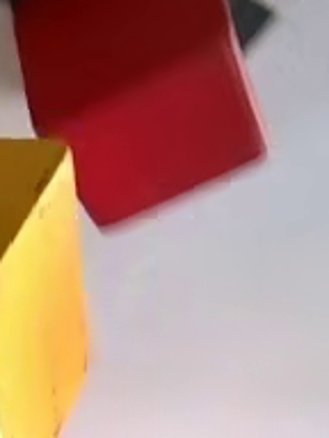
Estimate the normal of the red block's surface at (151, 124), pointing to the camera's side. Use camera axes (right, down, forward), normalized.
x=0.23, y=0.77, z=-0.60

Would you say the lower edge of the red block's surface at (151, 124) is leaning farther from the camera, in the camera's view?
yes

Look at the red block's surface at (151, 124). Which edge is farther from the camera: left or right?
right

